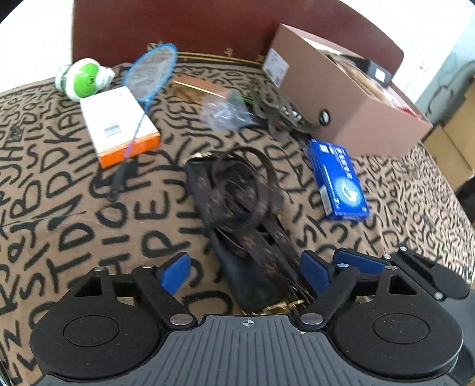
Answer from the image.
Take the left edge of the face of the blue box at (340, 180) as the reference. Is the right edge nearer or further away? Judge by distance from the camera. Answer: further away
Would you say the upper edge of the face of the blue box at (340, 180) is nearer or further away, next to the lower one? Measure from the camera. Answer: further away
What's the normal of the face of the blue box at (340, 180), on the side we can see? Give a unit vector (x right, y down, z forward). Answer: (0.17, -0.52, -0.83)
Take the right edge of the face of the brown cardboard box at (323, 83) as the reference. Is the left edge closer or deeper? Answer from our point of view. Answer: deeper
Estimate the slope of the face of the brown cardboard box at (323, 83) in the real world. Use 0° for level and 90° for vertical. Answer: 88°
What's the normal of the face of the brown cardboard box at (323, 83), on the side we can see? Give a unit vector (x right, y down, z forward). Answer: (-0.92, 0.12, -0.37)
